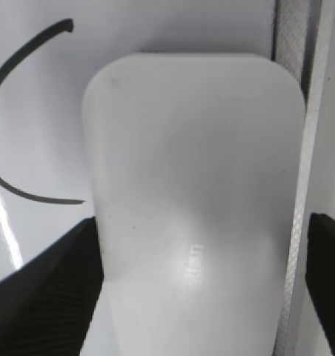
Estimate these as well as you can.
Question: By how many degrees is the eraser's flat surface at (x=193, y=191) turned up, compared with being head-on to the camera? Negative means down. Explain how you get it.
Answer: Normal (right, down, forward): x=-0.04, y=0.43, z=-0.90
Result: -27

